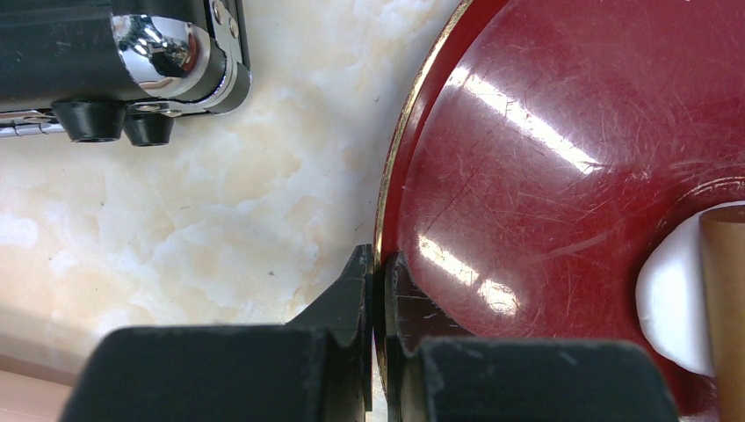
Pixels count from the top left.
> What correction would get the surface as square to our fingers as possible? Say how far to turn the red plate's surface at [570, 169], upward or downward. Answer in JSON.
{"turn": "down", "degrees": 42}
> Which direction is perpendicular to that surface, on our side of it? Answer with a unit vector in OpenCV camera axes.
(0.01, 0.14, -0.99)
